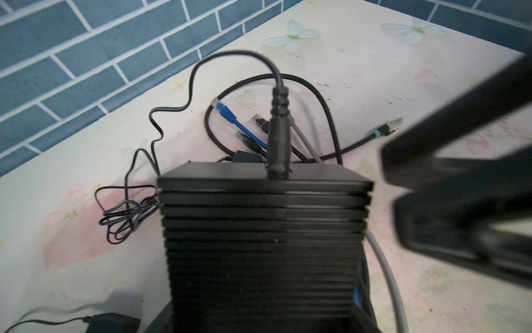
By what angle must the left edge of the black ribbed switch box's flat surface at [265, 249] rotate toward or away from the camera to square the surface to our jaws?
Turn it 1 degree toward the camera.
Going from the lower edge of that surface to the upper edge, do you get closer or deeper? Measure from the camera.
Closer.
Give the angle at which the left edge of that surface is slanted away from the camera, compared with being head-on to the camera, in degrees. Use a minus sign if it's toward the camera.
-2
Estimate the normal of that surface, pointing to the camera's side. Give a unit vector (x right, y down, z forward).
(0.03, 0.17, -0.98)
